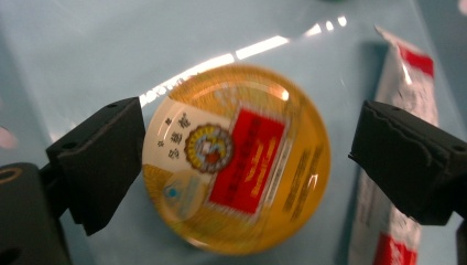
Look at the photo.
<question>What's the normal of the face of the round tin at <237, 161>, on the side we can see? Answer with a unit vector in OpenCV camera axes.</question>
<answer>[0.05, -0.03, -1.00]</answer>
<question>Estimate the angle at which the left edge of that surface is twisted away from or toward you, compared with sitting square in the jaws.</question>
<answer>3 degrees toward</answer>
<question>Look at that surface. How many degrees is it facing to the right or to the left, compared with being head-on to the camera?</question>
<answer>4 degrees right</answer>
